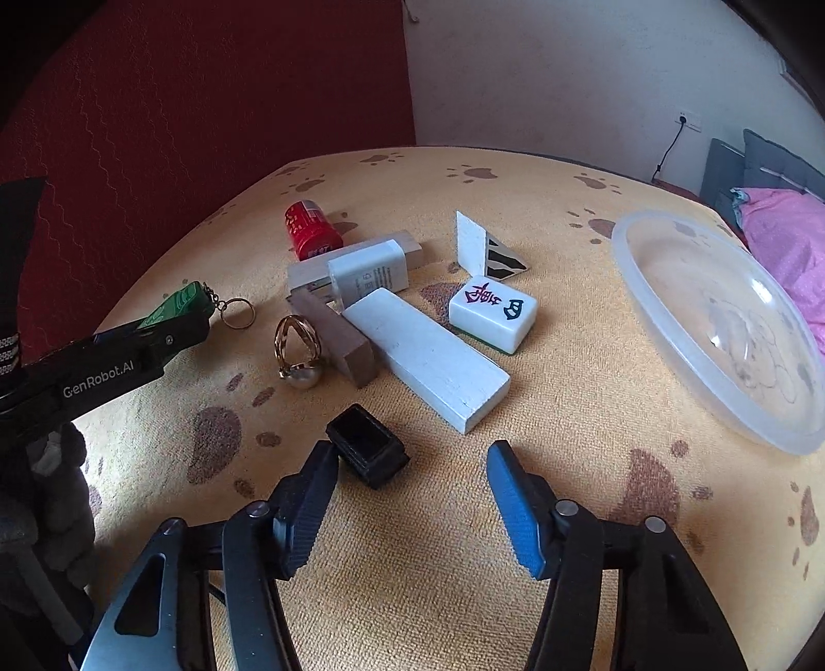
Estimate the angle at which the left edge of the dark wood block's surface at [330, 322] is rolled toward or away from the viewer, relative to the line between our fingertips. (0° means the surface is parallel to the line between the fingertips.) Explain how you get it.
Normal (right, down, forward): x=-0.10, y=-0.66, z=-0.74
Line between the fingertips: x=1.00, y=0.00, z=0.00
Result: away by 6 degrees
